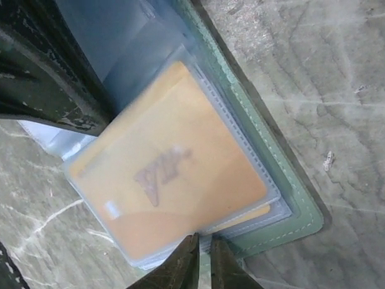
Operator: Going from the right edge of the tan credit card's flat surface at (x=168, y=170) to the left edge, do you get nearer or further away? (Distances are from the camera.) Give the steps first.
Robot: Normal (right, down, forward): [-0.45, 0.27, -0.85]
Result: Further away.
